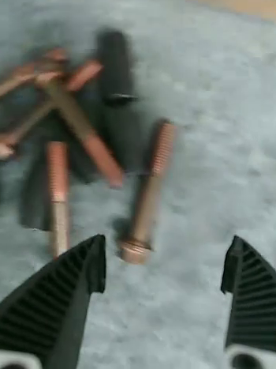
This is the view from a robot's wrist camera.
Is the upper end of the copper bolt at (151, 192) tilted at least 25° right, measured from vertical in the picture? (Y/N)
N
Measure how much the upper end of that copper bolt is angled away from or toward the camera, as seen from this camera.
away by 4°
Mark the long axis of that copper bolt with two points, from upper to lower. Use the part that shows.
(170, 122) and (132, 263)
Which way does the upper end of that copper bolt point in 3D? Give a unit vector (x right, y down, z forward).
[0.26, -0.96, 0.07]
